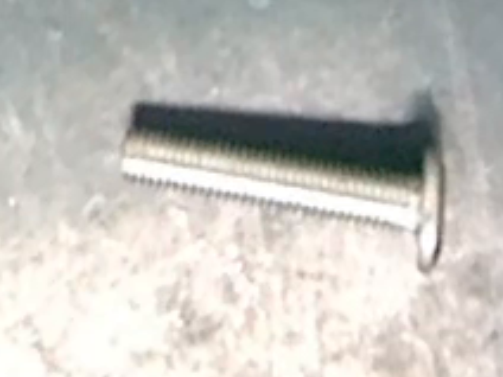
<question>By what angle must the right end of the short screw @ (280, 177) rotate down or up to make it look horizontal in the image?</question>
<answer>Turn it 10 degrees up.</answer>
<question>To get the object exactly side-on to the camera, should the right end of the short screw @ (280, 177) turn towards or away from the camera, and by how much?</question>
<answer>Turn it 1 degree towards the camera.</answer>
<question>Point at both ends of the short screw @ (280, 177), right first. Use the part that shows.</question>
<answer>(444, 207) and (120, 148)</answer>
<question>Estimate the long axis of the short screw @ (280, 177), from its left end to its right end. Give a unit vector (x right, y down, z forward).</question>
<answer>(0.99, 0.14, 0.01)</answer>
